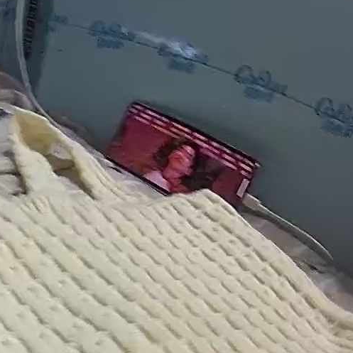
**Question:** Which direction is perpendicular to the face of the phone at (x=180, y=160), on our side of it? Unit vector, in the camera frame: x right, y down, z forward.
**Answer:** [-0.39, -0.24, -0.89]

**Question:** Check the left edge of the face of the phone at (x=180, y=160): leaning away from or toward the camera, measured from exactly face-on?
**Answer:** Away.

